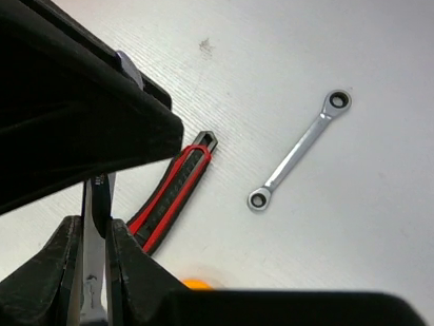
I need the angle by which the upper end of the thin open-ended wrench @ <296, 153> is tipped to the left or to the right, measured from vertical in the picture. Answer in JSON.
{"direction": "right", "degrees": 39}
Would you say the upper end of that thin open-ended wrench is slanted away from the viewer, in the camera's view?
yes
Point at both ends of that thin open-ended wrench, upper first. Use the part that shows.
<346, 92> and <251, 209>
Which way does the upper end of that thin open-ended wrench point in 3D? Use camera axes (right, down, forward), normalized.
(0.61, -0.77, 0.20)
